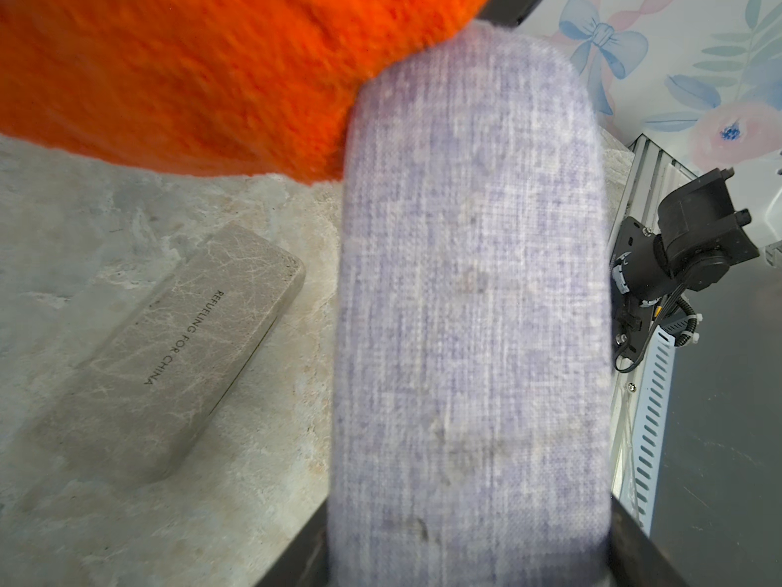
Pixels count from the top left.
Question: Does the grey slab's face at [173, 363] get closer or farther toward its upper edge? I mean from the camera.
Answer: farther

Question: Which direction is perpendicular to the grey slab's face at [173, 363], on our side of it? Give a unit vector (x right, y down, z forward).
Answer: [0.16, -0.39, -0.91]

